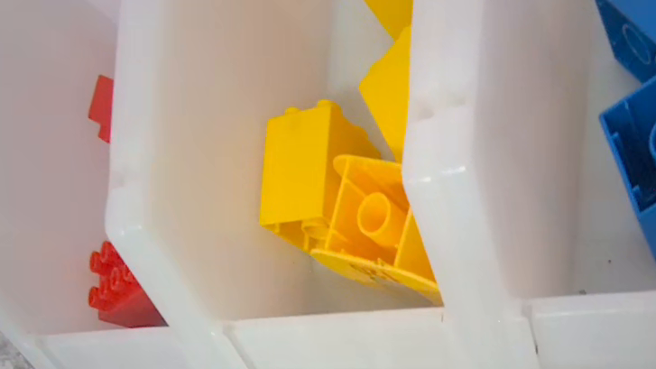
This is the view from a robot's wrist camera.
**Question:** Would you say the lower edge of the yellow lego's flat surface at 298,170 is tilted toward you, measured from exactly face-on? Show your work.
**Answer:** Normal (right, down, forward): [-0.63, -0.41, -0.66]
Result: yes

